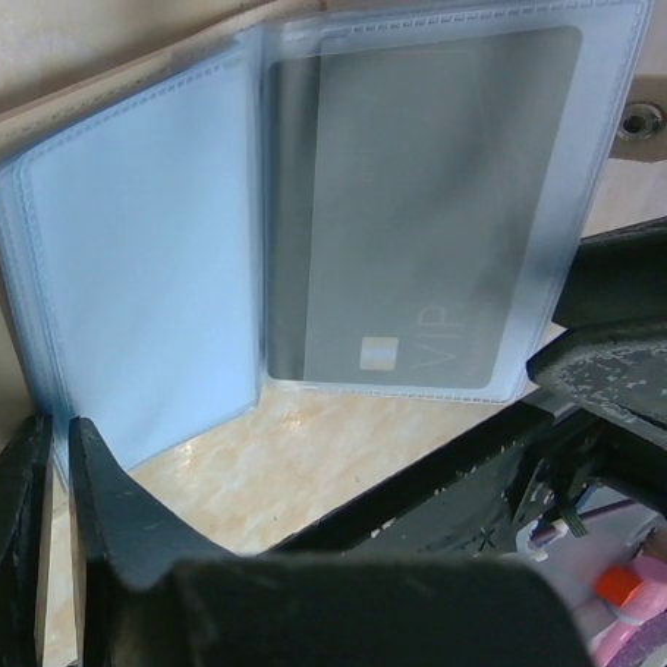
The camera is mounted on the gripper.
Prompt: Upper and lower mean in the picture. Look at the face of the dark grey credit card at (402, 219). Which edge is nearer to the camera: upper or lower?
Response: upper

